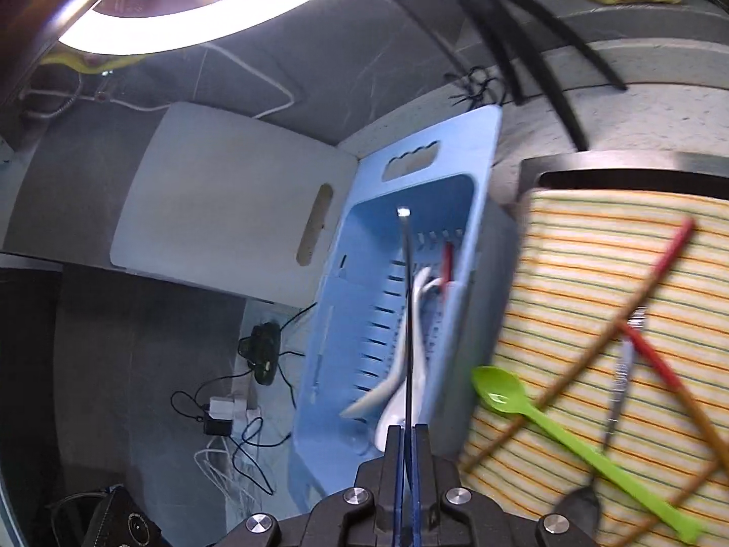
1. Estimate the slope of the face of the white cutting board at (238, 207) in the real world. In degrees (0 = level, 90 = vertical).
82°
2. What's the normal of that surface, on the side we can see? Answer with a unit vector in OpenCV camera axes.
x=0.44, y=0.02, z=-0.90
